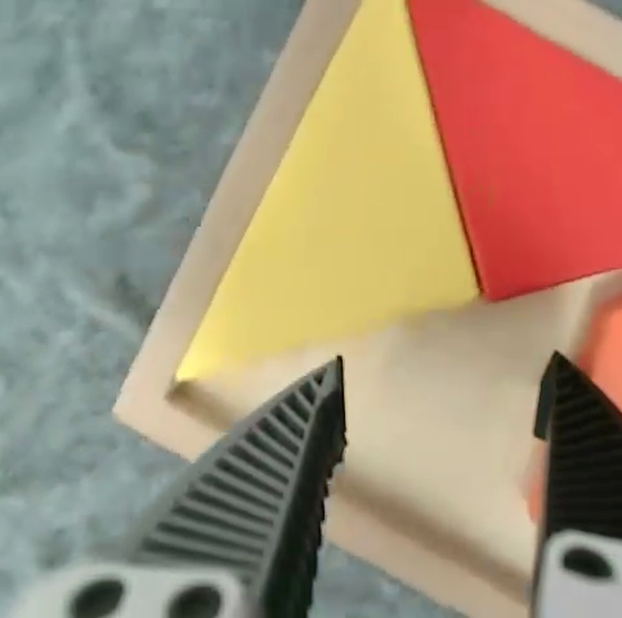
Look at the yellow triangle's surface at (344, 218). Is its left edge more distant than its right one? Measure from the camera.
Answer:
Yep
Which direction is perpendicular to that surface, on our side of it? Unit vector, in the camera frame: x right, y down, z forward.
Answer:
(-0.21, 0.23, -0.95)
